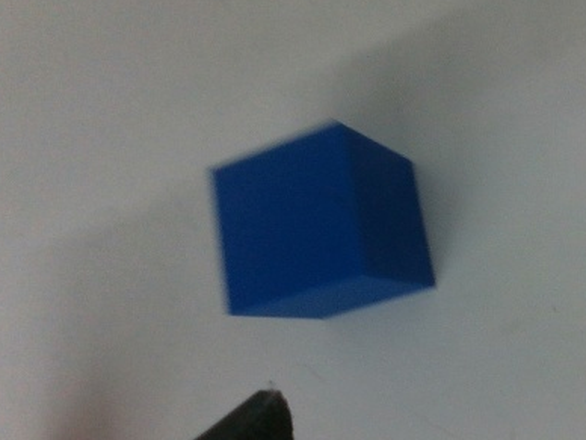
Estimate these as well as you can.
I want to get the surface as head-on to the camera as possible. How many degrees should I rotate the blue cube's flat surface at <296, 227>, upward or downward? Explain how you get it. Normal (right, down, forward): x=-0.58, y=-0.22, z=-0.79
Result: turn it downward by 15°
